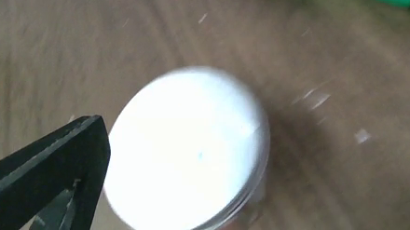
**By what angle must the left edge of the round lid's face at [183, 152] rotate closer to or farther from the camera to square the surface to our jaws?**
turn it 7 degrees closer to the camera

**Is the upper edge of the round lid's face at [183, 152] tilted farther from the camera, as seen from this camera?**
yes

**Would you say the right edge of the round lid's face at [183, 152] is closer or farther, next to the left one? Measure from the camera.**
closer

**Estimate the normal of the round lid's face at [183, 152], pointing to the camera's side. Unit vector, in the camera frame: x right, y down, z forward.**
(-0.27, -0.37, -0.89)

